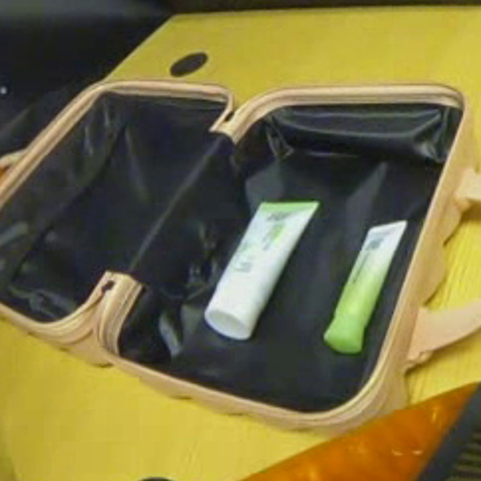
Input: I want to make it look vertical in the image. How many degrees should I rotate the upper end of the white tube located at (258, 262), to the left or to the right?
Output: Turn it 29° left
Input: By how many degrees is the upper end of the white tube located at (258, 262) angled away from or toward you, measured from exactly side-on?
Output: 32° away
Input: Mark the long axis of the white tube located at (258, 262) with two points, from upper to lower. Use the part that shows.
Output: (299, 192) and (220, 333)
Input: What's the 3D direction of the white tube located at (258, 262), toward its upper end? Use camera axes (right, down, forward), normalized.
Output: x=0.43, y=-0.72, z=0.54
